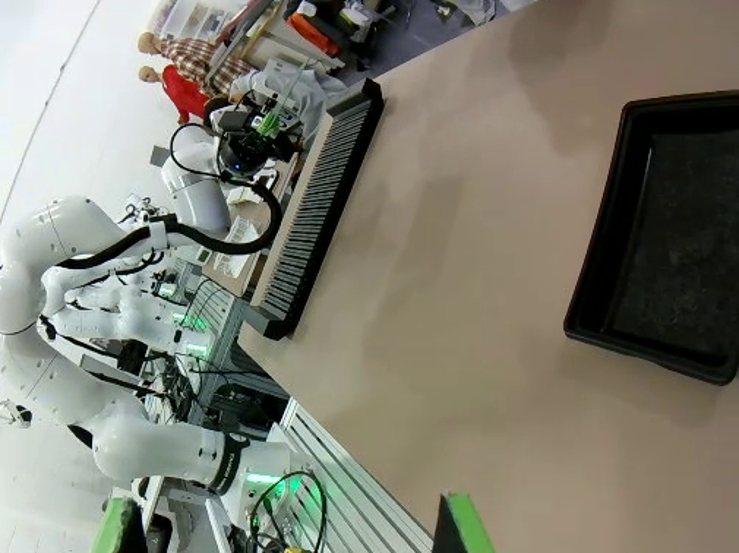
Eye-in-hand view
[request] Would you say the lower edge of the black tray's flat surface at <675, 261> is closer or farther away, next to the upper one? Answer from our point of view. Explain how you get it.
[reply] Normal (right, down, forward): x=-0.83, y=-0.38, z=-0.41
Result: Closer
